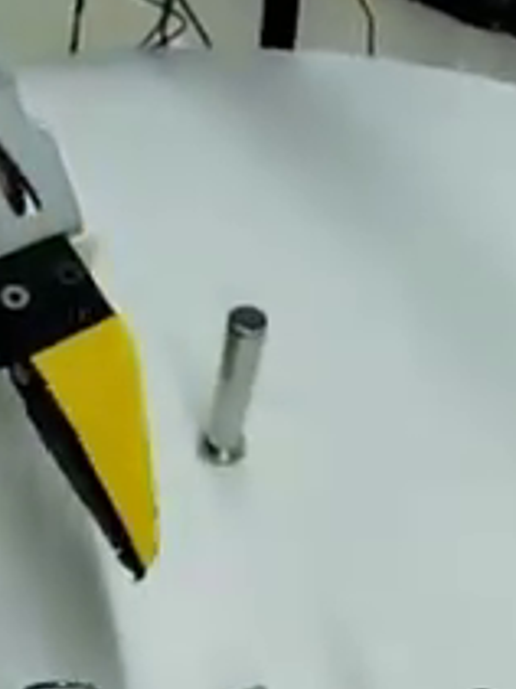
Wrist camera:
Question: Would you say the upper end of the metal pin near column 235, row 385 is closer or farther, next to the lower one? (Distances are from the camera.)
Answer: closer

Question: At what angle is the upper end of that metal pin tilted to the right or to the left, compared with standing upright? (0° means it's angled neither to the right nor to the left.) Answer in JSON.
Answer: {"direction": "right", "degrees": 1}

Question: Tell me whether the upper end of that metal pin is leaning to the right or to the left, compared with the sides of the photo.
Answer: right

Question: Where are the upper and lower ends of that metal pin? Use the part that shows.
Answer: column 251, row 307 and column 217, row 463

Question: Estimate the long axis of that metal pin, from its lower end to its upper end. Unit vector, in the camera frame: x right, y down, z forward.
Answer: [0.17, -0.70, -0.69]

